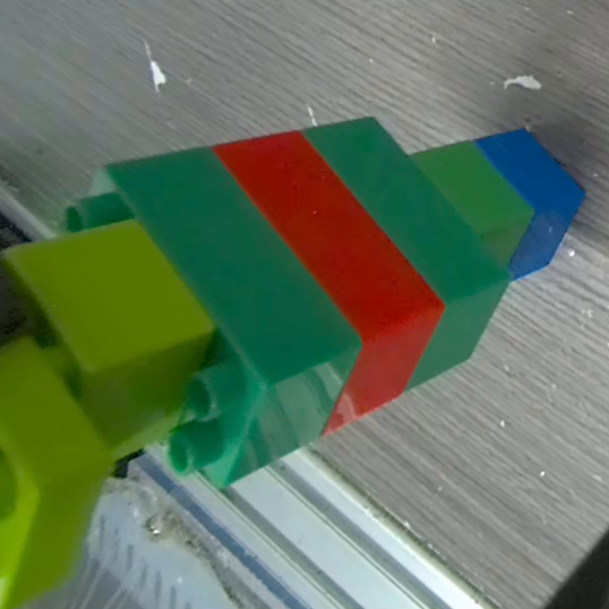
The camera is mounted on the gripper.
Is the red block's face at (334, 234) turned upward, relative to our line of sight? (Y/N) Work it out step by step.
Normal (right, down, forward): (0.20, -0.58, -0.79)
Result: Y
